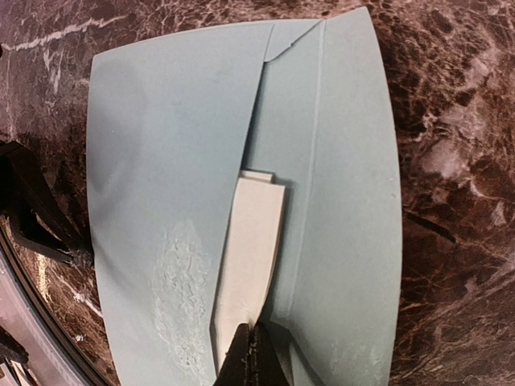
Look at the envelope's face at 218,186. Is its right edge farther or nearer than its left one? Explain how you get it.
Normal (right, down, forward): (-0.41, 0.14, -0.90)
Result: nearer
